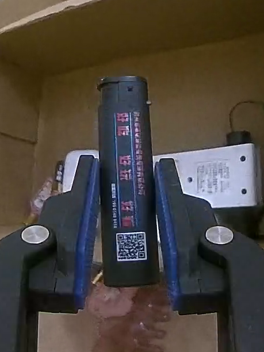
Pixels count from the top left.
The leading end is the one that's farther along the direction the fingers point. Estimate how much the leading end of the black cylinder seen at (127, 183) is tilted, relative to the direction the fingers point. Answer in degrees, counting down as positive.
-47
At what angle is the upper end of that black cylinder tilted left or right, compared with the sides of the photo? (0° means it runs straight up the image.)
3° left.
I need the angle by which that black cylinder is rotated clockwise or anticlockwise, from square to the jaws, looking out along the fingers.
4° anticlockwise.
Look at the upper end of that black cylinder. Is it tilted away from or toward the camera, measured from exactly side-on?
Away from the camera.
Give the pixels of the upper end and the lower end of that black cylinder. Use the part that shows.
(122, 76) and (133, 288)
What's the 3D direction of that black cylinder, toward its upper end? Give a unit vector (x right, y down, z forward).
x=-0.06, y=-0.98, z=0.21
